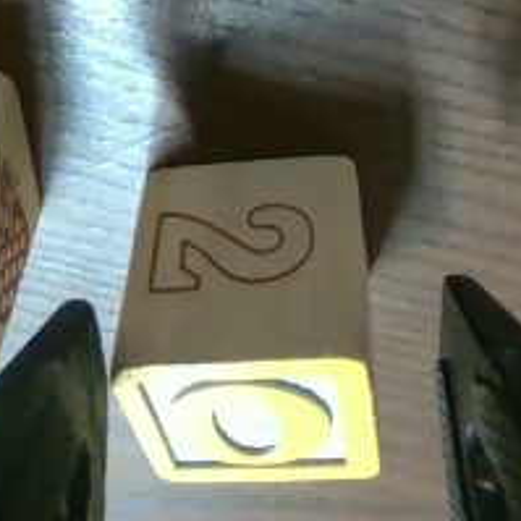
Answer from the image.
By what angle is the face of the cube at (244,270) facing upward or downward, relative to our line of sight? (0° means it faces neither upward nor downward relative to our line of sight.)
40 degrees up.
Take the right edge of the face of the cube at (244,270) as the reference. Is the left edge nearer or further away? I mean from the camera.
Further away.
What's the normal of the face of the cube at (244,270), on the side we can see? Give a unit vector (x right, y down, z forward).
x=-0.10, y=-0.65, z=-0.75
